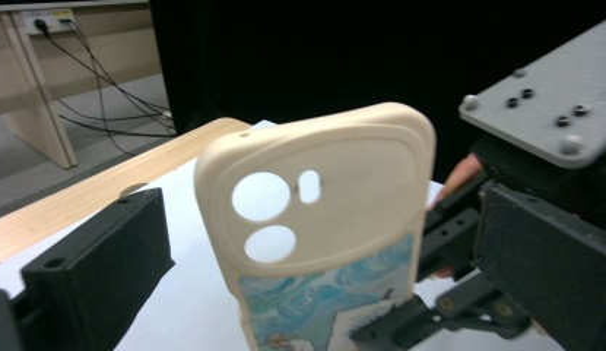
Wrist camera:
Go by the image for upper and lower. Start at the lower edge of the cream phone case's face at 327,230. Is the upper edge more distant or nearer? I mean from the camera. Nearer.
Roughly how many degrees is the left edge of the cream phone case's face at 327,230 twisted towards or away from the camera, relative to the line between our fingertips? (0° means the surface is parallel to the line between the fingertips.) Towards the camera by 15 degrees.
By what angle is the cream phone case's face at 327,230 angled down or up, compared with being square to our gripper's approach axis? Down by 12 degrees.
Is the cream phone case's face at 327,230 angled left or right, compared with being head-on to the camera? Right.
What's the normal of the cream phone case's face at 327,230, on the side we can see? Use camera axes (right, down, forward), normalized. x=0.28, y=0.47, z=-0.84
